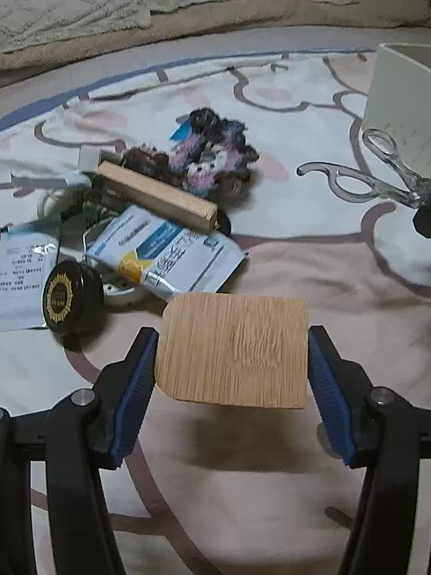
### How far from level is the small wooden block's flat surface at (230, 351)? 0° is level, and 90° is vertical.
6°

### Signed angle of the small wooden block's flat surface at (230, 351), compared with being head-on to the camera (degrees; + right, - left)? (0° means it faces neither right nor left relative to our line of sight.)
0

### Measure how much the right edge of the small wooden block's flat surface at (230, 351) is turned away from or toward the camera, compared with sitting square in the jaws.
toward the camera by 1°

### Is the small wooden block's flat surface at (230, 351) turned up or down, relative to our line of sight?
up

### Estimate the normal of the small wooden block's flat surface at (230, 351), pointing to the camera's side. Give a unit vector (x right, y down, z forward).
x=-0.04, y=-0.43, z=-0.90

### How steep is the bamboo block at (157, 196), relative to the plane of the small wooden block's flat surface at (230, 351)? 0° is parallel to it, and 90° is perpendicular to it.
8°

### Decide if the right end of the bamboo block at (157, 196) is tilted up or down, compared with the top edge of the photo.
down

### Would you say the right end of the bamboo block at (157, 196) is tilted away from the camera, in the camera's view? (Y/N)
N

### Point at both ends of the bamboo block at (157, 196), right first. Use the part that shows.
(217, 225) and (98, 167)

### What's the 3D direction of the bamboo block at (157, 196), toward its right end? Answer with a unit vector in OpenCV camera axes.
x=0.88, y=0.46, z=-0.10

